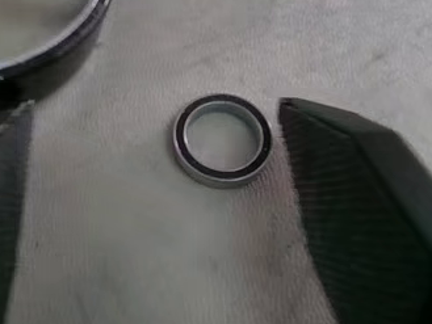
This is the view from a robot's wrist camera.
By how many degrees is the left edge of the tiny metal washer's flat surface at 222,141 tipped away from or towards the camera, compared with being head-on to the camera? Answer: towards by 8°
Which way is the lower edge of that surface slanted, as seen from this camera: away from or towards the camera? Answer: towards
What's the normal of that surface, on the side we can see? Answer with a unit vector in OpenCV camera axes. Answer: [0.12, -0.40, -0.91]
